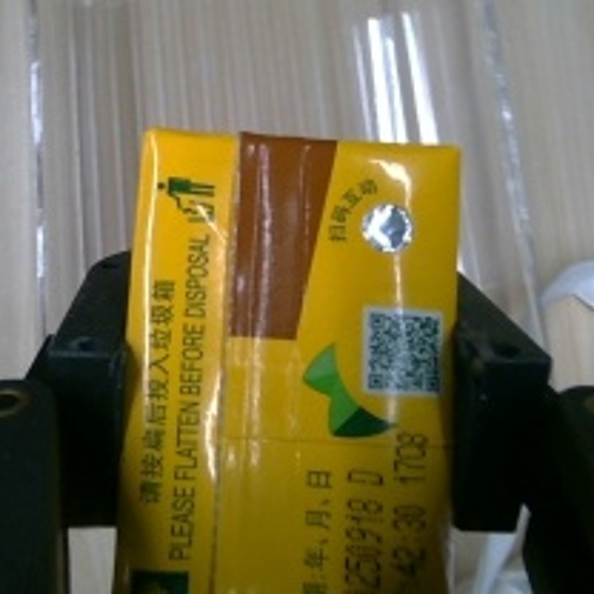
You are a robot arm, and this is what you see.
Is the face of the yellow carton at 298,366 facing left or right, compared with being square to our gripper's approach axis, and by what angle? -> left by 1 degree
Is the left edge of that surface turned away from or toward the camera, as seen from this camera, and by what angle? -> toward the camera by 8 degrees
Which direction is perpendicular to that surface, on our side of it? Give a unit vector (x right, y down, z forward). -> [0.14, 0.01, -0.99]
